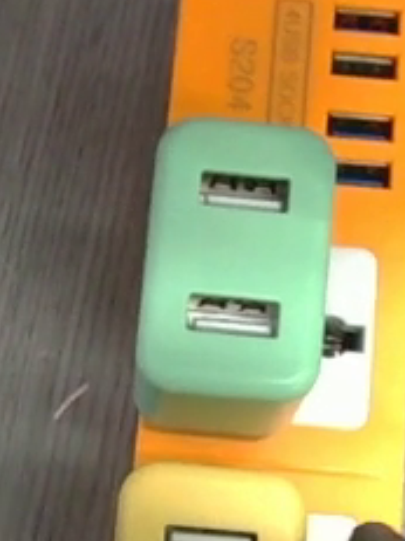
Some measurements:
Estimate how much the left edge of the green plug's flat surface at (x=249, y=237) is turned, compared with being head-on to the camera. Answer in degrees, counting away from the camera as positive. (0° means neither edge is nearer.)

-4

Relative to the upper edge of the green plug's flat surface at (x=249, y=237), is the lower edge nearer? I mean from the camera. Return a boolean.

true

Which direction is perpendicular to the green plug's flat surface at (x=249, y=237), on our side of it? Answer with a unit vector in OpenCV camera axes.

(0.02, -0.21, -0.98)

